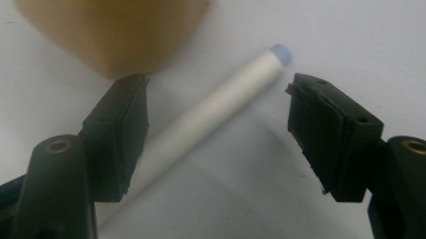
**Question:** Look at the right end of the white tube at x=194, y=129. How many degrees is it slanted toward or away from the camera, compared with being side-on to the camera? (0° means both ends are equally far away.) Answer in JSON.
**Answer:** {"direction": "away", "degrees": 15}

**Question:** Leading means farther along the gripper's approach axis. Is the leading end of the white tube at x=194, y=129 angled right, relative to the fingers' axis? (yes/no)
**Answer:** Yes

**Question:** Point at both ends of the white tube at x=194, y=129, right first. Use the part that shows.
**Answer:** x=285, y=48 and x=93, y=218

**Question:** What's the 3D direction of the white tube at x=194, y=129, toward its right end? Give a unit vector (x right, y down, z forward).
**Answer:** x=0.72, y=-0.64, z=0.28

